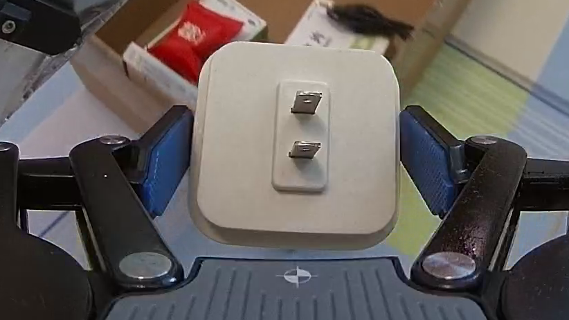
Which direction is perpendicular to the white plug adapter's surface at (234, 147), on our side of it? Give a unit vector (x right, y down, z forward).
(0.04, -0.16, -0.99)

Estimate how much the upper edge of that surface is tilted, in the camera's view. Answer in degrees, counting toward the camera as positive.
-11

